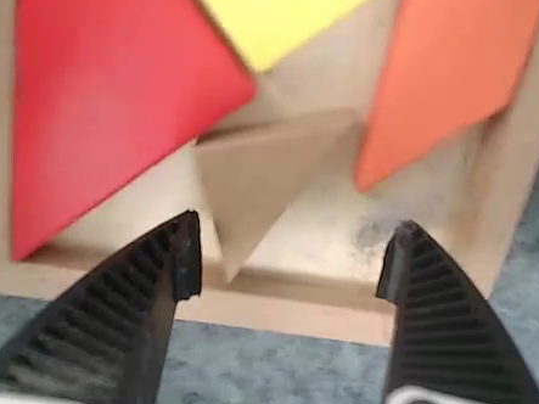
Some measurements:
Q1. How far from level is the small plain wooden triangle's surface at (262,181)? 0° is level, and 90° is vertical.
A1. 2°

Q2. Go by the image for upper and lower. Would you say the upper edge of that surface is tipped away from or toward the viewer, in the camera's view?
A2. toward

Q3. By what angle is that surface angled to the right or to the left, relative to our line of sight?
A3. 1° right

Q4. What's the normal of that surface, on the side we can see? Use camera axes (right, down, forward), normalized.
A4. x=0.03, y=0.44, z=-0.90

